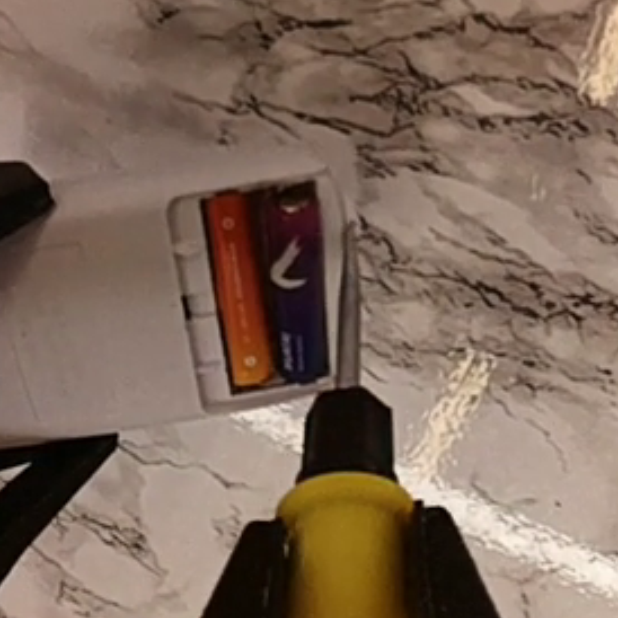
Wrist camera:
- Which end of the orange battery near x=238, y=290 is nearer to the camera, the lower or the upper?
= Upper.
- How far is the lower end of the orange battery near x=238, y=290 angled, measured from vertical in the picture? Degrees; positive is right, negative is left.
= 10
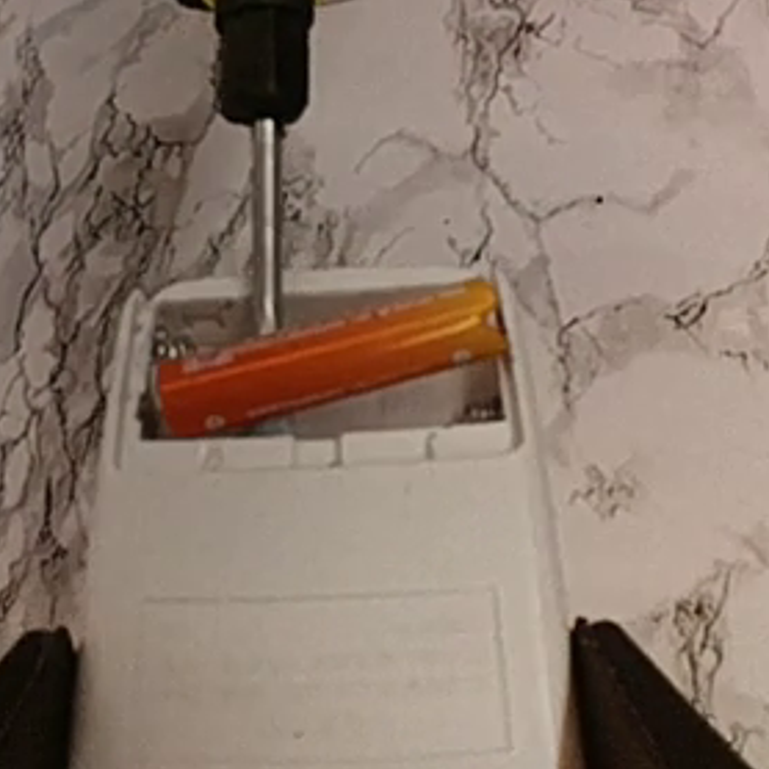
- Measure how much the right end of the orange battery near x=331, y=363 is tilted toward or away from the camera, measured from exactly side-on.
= Away by 3°.
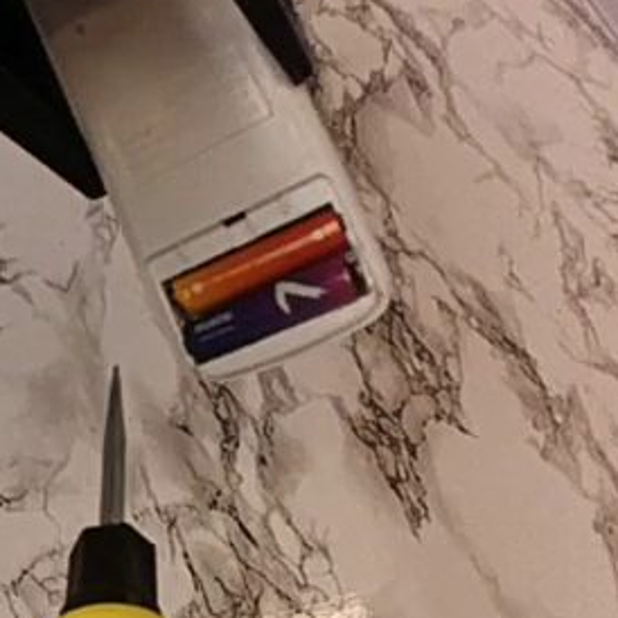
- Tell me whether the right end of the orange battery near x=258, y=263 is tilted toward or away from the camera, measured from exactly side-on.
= Toward.
